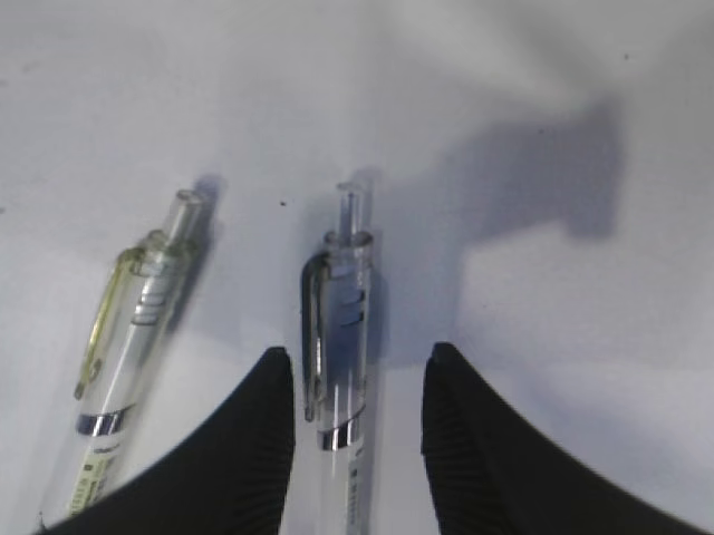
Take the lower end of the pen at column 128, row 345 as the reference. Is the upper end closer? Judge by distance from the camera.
Yes
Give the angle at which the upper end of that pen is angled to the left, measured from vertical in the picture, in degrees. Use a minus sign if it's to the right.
-19
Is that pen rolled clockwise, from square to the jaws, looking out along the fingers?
Yes
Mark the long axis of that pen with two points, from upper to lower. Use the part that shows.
column 183, row 187 and column 63, row 531
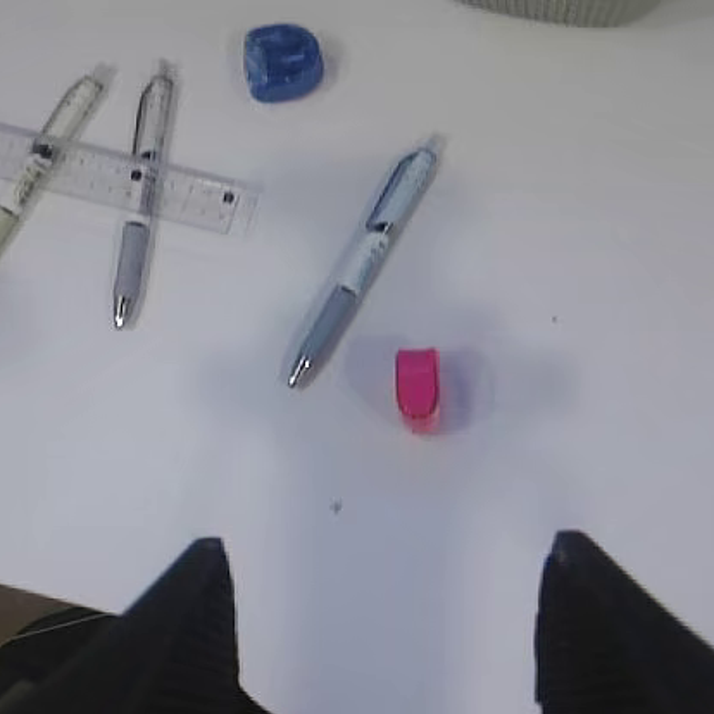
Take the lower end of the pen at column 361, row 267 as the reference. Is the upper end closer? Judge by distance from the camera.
No
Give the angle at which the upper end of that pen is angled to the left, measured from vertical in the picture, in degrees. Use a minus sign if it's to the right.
-29
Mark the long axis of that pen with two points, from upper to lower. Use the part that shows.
column 430, row 140 and column 294, row 389
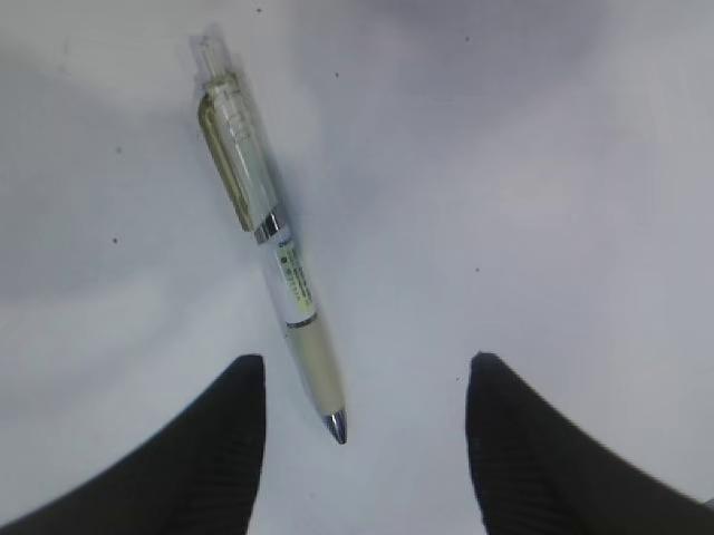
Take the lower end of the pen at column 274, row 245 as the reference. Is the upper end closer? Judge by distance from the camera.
Yes
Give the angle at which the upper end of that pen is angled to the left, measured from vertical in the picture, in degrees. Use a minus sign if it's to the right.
20
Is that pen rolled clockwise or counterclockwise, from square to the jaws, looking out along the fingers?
CCW
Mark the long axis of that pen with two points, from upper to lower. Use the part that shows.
column 198, row 38 and column 345, row 442
